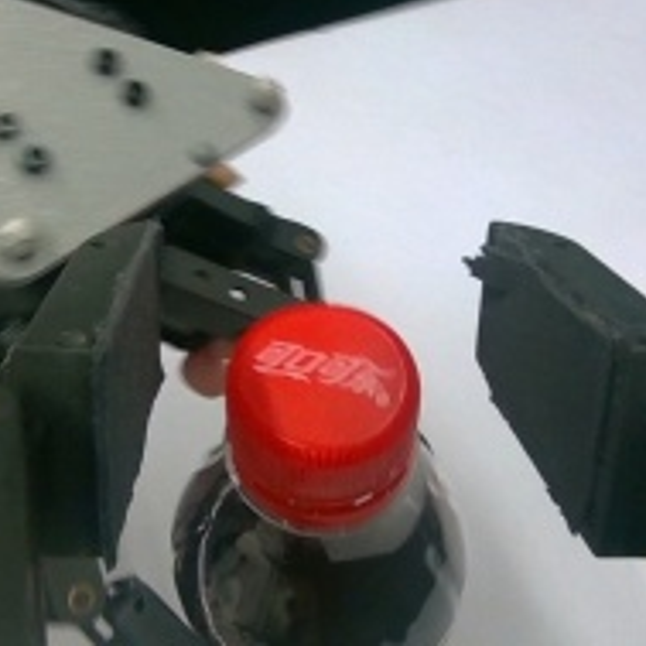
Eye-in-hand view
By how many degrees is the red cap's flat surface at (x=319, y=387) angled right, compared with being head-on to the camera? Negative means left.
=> 3
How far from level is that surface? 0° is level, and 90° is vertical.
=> 4°.
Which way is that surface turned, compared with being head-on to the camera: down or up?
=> Up.
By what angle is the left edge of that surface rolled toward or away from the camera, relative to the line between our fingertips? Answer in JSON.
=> {"direction": "away", "degrees": 2}
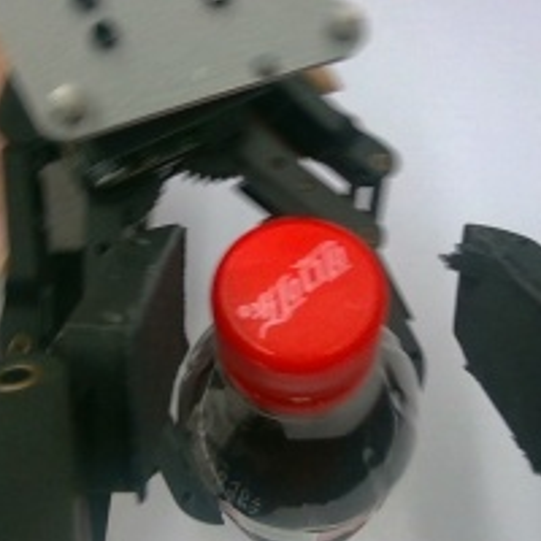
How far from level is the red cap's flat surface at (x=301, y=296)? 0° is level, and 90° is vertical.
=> 3°.
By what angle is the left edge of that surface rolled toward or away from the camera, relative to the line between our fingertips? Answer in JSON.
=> {"direction": "away", "degrees": 2}
